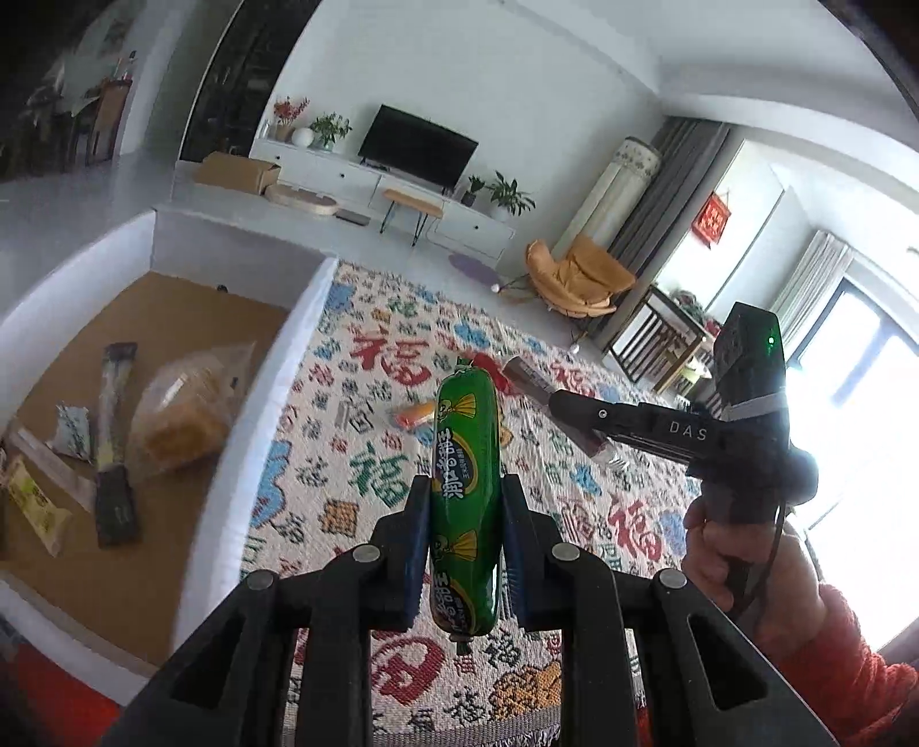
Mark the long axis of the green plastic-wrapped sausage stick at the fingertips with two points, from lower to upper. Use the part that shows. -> (462, 641) and (467, 361)
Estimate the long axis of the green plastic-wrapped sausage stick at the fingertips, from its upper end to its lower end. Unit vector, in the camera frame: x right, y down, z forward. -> (-0.03, 0.82, -0.58)
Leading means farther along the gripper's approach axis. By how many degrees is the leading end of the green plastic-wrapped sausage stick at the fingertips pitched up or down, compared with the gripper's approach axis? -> up by 43°
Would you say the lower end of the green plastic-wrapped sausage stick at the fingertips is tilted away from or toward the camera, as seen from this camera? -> toward
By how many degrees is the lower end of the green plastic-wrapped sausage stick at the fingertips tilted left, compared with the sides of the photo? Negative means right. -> 1
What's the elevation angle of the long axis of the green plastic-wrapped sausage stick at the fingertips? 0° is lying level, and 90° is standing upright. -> 18°
